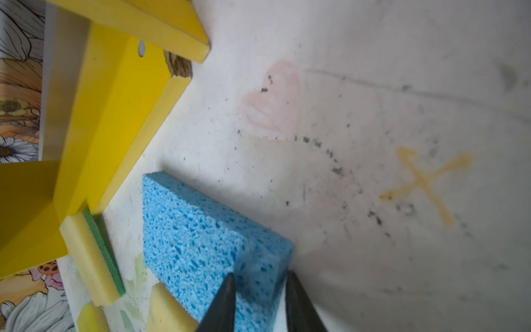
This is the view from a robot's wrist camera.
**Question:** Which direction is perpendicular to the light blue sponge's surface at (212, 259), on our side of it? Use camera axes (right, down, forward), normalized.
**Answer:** (-0.52, 0.06, -0.85)

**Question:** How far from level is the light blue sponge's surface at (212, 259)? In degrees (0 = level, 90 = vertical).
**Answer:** 3°

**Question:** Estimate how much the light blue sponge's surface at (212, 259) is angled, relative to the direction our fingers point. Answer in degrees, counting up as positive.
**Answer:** 20

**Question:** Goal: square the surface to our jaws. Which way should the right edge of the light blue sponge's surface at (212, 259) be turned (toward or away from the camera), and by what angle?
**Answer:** turn it away from the camera by 34°

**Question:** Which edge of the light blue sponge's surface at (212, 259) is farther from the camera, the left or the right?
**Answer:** the left edge

